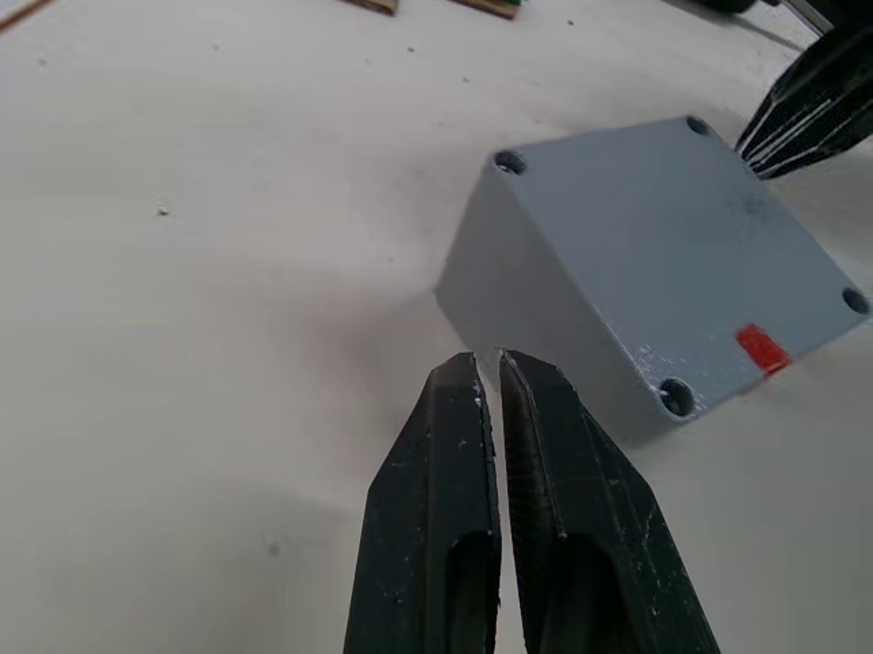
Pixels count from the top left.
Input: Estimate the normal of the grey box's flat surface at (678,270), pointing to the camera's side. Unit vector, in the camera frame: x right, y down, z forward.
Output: (0.23, -0.47, -0.85)
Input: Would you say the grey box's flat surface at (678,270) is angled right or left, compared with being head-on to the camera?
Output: right
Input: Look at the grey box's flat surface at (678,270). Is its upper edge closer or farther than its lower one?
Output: farther
